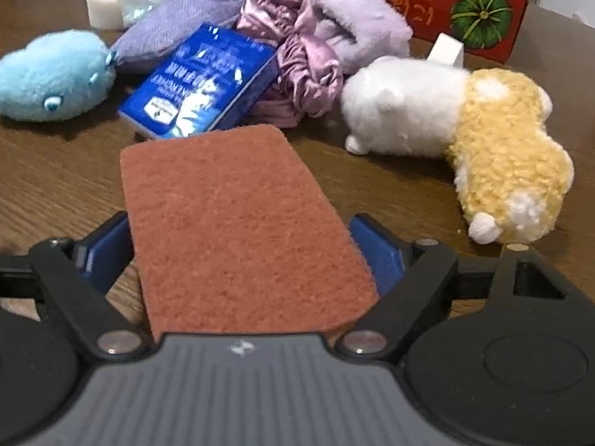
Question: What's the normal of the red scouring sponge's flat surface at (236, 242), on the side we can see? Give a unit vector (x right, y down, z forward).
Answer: [0.12, -0.64, -0.76]

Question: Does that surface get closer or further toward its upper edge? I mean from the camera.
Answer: further

